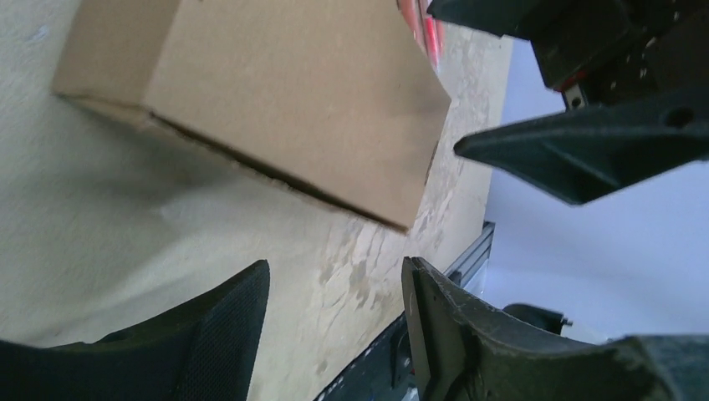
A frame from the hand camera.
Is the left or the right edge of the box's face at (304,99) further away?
right
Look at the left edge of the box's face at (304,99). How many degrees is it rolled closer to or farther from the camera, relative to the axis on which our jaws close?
56 deg closer
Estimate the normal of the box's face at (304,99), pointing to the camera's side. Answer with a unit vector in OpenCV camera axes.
(0.82, 0.20, -0.53)
